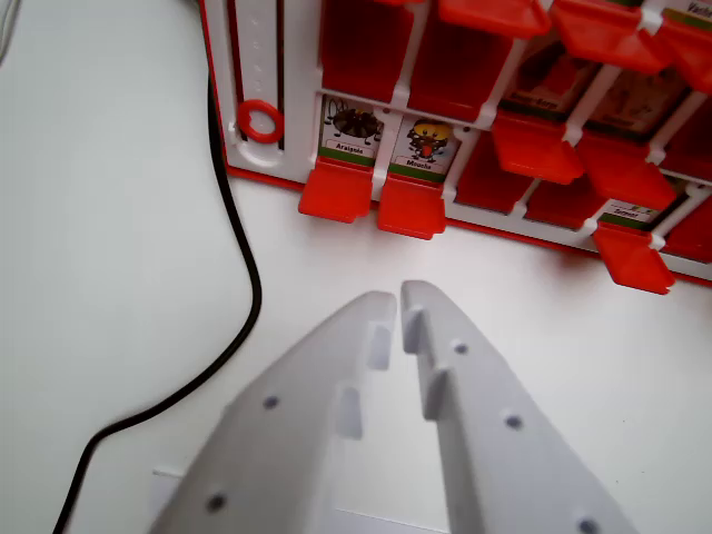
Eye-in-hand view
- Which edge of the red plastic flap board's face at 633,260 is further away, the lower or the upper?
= upper
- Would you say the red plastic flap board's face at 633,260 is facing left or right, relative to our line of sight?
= right
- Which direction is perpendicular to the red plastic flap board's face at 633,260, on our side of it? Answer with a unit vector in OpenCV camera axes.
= (0.12, -0.69, -0.72)
